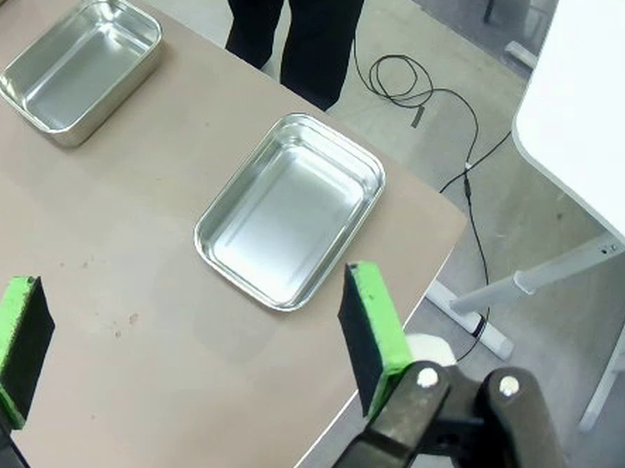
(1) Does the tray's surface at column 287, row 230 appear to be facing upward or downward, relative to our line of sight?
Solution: up
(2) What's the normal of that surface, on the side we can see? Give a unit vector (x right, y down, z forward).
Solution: [0.16, -0.25, -0.96]
